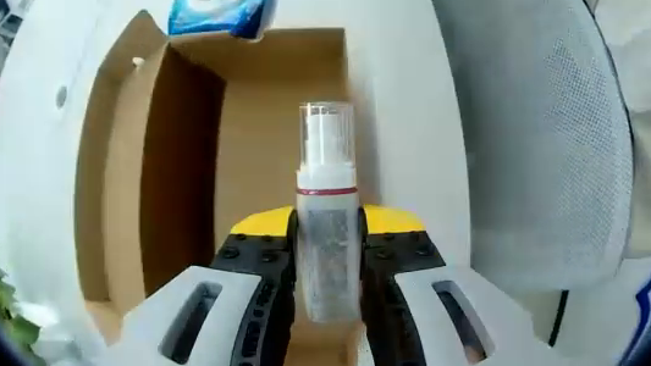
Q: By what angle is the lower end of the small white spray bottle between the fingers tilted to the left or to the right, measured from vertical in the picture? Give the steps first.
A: Ends: lower [331, 322]; upper [324, 102]
Result: right by 2°
